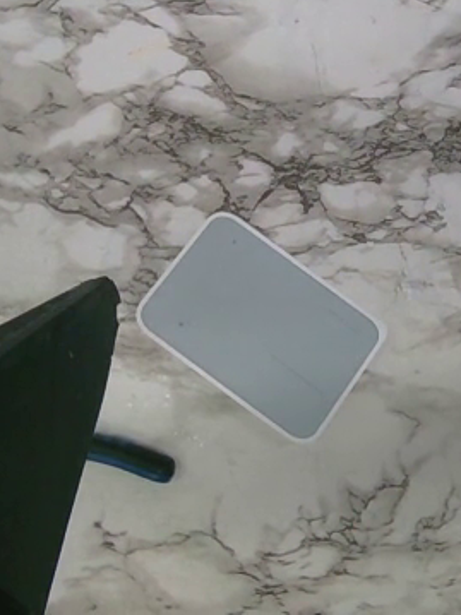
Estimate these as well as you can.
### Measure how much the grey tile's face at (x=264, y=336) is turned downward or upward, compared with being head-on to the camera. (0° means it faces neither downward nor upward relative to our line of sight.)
3 degrees up.

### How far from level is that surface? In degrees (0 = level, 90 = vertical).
0 degrees.

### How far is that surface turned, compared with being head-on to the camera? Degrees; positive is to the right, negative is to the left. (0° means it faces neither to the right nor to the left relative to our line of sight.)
0

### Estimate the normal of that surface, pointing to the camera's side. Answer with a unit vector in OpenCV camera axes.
[-0.04, -0.09, -1.00]

